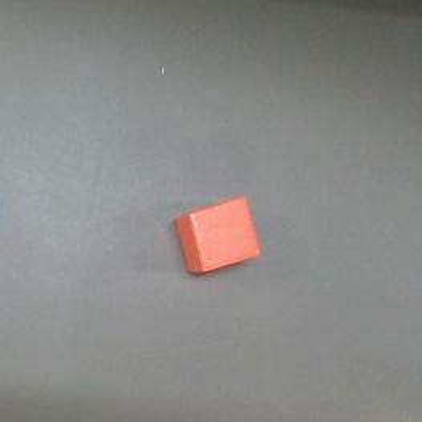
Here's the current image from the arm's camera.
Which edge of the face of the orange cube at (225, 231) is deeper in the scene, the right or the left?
The right edge
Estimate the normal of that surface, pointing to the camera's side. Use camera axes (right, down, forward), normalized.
(0.26, -0.10, -0.96)
